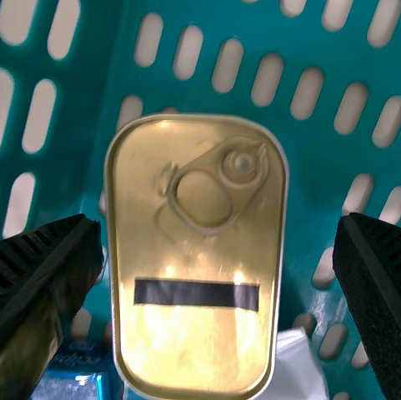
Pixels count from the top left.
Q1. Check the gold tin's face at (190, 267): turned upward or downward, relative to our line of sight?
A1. downward

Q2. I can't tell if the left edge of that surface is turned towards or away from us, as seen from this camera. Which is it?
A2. away from us

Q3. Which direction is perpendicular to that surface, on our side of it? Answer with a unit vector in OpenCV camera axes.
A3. (-0.17, 0.15, -0.97)

